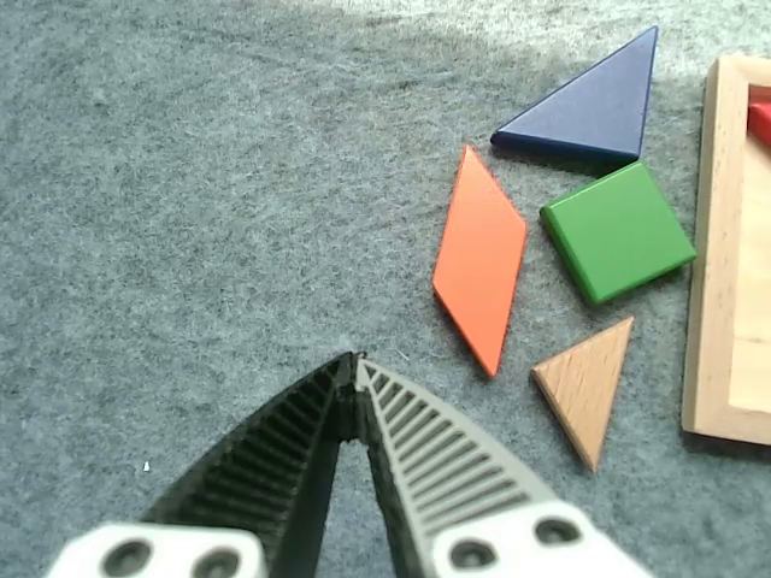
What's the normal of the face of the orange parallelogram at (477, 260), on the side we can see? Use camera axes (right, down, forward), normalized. x=-0.09, y=-0.15, z=-0.98
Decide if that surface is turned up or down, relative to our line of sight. Up.
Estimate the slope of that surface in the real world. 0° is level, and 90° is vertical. 1 deg.
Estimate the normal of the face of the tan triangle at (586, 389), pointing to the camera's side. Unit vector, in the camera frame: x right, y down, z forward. x=-0.06, y=-0.15, z=-0.99
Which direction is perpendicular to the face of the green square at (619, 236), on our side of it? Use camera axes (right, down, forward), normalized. x=-0.07, y=-0.15, z=-0.99
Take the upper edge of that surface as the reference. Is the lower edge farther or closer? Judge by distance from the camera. Closer.
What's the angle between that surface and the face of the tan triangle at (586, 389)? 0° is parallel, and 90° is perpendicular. 1 deg.
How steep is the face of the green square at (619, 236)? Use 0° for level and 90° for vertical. 0 deg.
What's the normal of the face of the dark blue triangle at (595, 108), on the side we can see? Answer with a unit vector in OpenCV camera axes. x=-0.07, y=-0.15, z=-0.99
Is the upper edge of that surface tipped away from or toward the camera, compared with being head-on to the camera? Away from the camera.
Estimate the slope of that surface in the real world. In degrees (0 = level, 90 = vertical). 0 deg.
